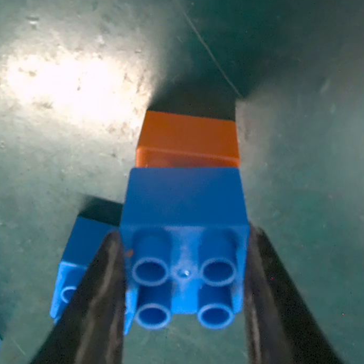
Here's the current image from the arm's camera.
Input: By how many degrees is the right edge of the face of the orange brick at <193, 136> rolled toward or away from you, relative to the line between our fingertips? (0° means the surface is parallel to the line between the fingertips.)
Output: Away from me by 6°.
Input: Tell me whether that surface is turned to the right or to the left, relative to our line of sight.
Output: To the right.
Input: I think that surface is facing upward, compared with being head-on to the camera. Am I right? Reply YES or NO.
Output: YES
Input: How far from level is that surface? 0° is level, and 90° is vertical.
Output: 85°.
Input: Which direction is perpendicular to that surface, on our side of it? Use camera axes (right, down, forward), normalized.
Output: [0.11, -0.68, -0.73]
